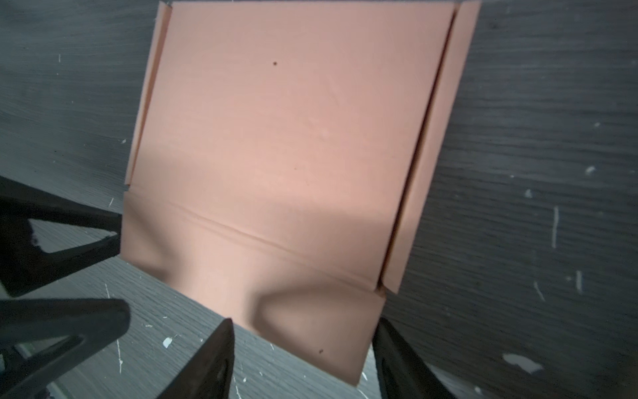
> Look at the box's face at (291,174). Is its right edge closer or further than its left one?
Closer
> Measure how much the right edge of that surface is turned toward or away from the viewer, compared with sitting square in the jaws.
20 deg toward the viewer
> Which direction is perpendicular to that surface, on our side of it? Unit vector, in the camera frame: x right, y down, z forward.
[-0.28, -0.02, -0.96]
